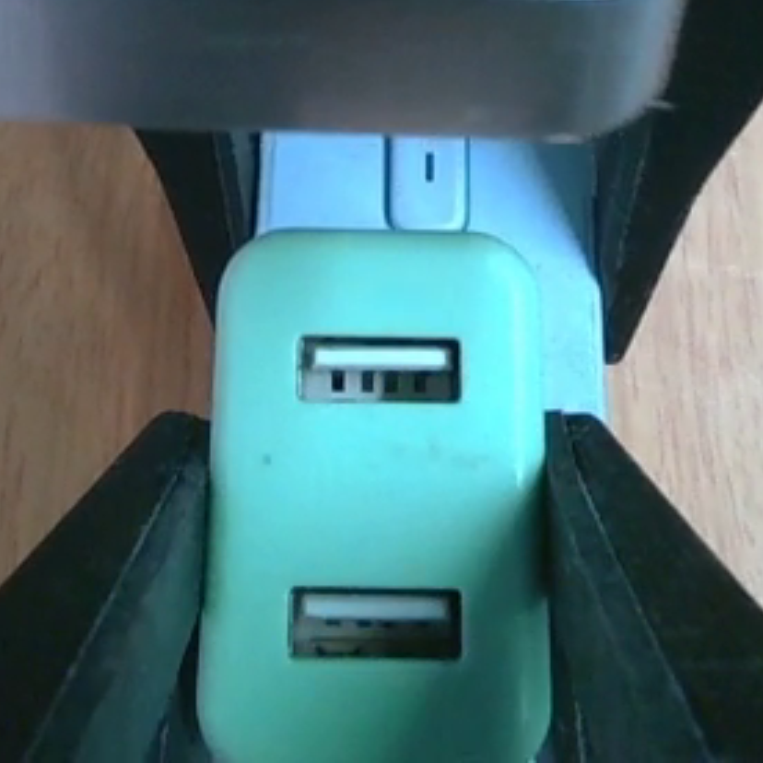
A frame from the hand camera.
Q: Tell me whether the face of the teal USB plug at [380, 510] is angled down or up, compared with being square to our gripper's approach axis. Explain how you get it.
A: Normal (right, down, forward): (0.01, -0.01, -1.00)
Fingers: (0.01, -0.65, 0.76)
Result: up
